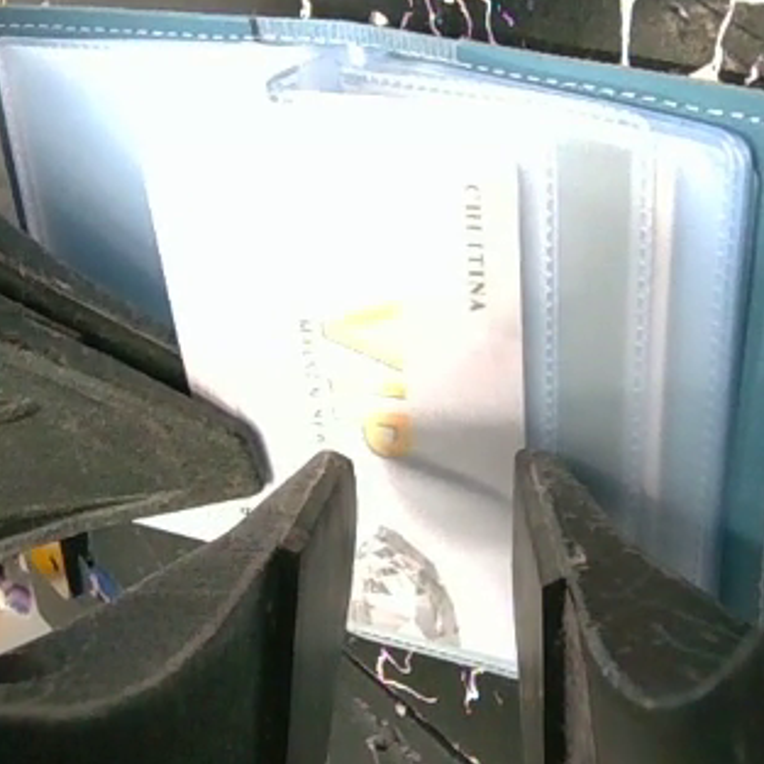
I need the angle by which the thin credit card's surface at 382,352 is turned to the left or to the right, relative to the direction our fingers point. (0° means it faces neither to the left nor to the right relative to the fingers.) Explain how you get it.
Normal (right, down, forward): (-0.49, 0.44, -0.75)
Fingers: (0.05, -0.78, 0.62)
Result: 27° to the left
